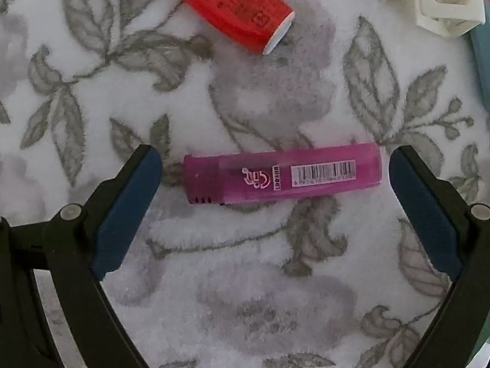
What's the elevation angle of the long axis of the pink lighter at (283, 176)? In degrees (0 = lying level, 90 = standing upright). 0 degrees
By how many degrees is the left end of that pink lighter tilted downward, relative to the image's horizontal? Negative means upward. 6
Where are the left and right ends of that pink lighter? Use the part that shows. (184, 182) and (381, 162)
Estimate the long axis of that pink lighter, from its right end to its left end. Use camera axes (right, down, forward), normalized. (-1.00, 0.08, 0.02)
